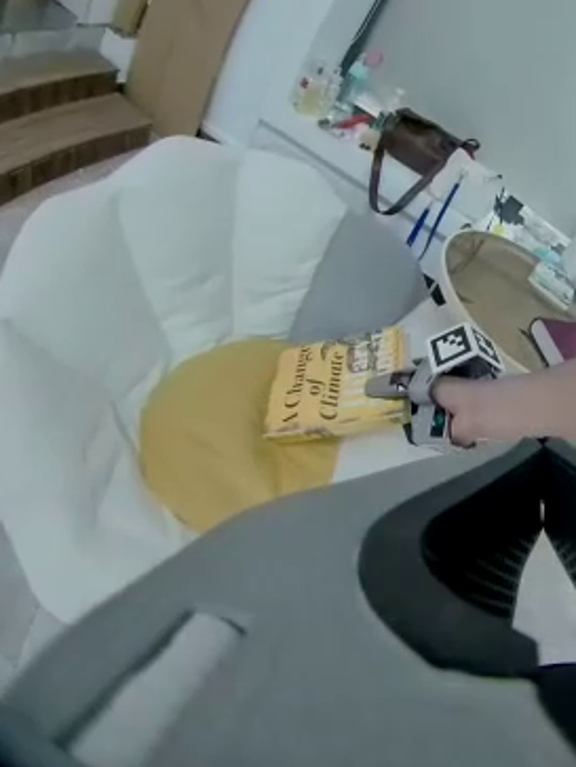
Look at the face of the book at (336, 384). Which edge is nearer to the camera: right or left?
the right edge
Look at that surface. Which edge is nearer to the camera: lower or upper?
the lower edge
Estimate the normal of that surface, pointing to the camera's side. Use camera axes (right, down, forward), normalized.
x=-0.64, y=-0.43, z=-0.64
